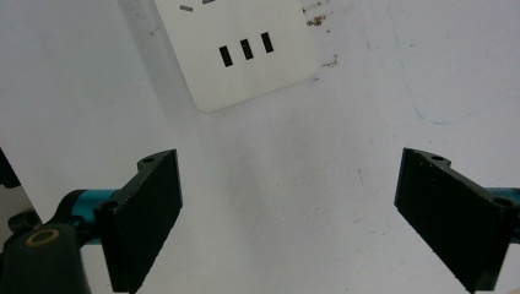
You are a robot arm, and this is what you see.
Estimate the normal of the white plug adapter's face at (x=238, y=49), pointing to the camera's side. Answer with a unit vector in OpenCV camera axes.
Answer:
(0.16, 0.11, -0.98)
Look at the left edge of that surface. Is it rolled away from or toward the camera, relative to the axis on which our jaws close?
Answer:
toward
